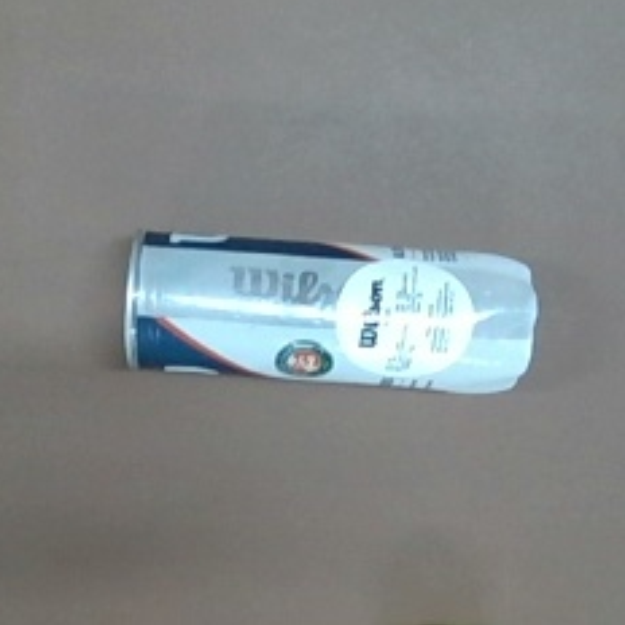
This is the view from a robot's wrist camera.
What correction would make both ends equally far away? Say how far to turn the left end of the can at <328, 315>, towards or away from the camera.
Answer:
Turn it 4° away from the camera
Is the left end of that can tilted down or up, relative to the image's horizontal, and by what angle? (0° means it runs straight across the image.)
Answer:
4° up
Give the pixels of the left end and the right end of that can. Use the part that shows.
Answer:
<126, 302> and <535, 329>
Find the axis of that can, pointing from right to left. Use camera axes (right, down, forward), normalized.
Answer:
x=-1.00, y=-0.07, z=-0.06
